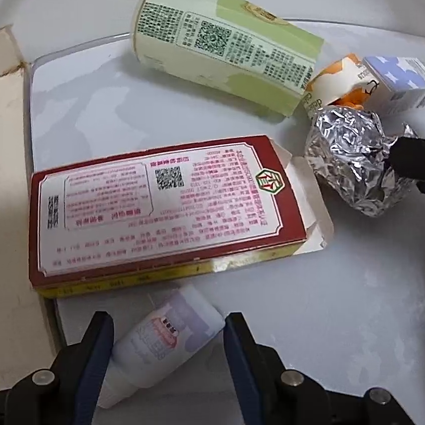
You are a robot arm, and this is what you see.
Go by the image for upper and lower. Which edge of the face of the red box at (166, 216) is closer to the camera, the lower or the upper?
the lower edge
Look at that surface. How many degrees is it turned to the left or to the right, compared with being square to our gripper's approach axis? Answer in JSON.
{"direction": "left", "degrees": 1}
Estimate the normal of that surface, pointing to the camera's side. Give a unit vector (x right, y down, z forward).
x=0.12, y=-0.40, z=-0.91
